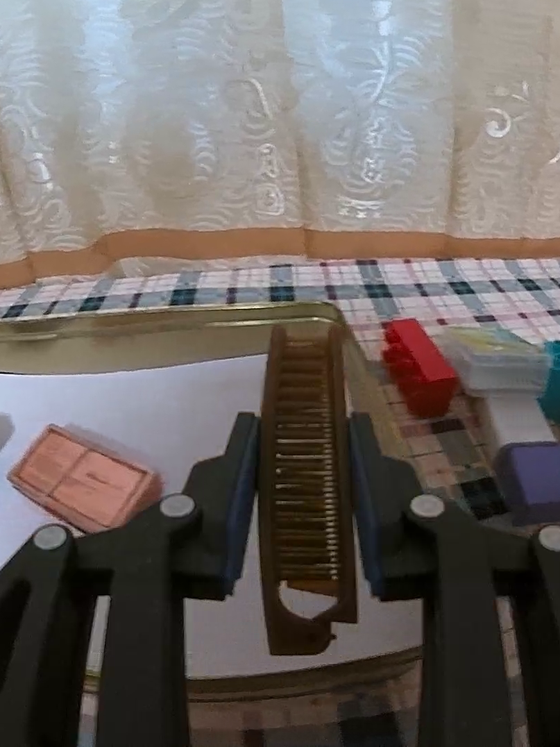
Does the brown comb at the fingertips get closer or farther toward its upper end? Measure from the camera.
Farther

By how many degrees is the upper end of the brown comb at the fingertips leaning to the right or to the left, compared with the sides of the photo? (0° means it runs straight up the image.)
3° to the left

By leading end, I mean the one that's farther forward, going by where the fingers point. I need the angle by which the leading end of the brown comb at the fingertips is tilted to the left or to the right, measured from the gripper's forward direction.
3° to the left

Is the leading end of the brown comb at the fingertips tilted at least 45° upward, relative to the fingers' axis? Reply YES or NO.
NO

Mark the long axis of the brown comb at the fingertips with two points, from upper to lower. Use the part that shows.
x=298, y=325 and x=314, y=654

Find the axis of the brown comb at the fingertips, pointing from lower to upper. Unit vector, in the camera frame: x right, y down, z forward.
[-0.01, -0.83, 0.55]

